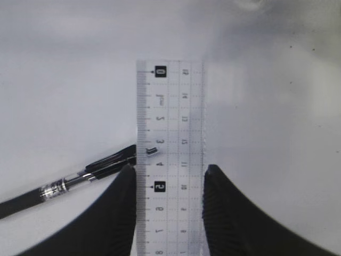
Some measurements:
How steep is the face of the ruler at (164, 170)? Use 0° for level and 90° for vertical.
10°

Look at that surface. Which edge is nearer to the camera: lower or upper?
Upper

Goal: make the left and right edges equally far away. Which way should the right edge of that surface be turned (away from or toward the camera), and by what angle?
Turn it 5° toward the camera

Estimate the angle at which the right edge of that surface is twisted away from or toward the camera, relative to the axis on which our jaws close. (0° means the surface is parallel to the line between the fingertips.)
4° away

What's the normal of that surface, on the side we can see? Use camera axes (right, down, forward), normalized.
(0.10, 0.08, -0.99)

